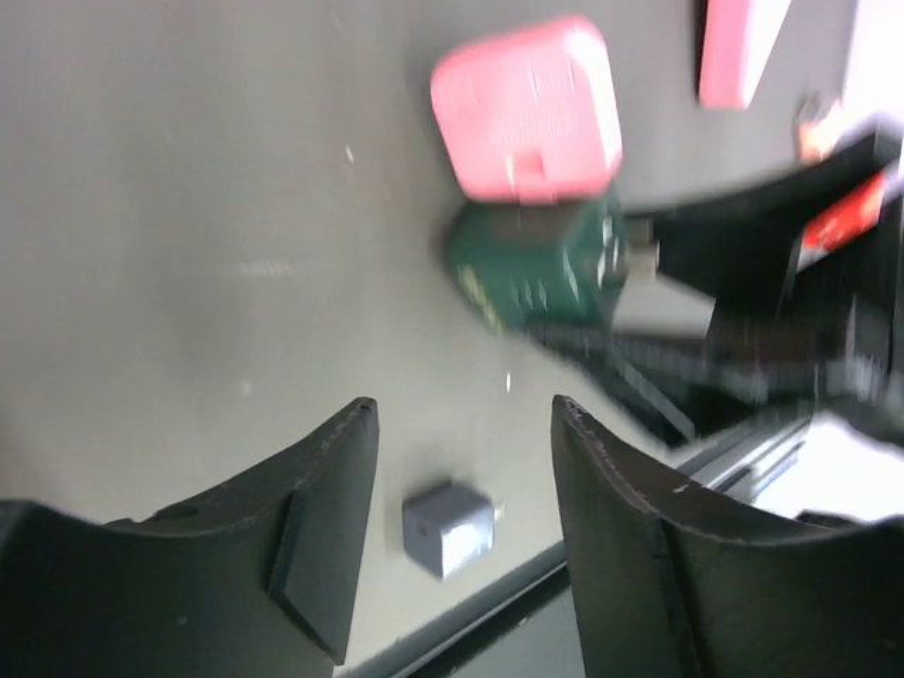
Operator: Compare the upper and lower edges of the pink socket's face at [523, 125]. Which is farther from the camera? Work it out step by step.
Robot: Normal (right, down, forward): [-0.47, 0.66, -0.58]
Result: the lower edge
